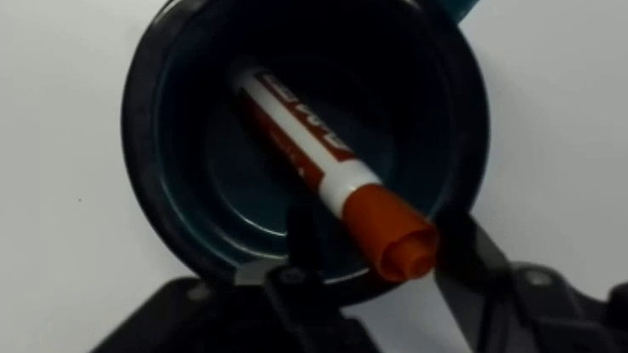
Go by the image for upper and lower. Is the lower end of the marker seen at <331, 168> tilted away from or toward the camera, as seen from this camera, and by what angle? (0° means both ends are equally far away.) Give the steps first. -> Ends: lower <427, 273>; upper <237, 66>
Axis, upper to lower (right, down, forward): [0.47, 0.54, -0.70]
Result: Toward by 47°.
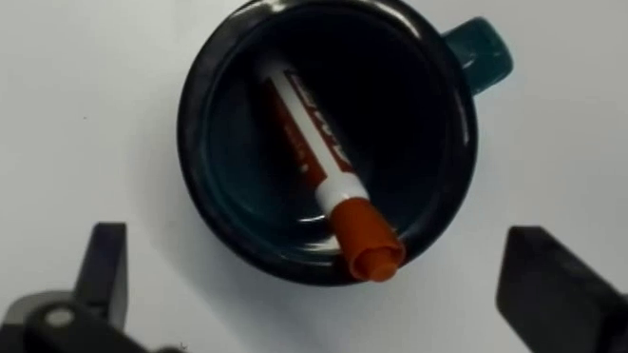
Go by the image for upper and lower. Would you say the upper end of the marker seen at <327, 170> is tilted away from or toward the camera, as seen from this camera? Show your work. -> Ends: upper <270, 65>; lower <386, 280>
Axis, lower to upper (right, down, forward): [-0.35, -0.69, 0.64]
Result: Away.
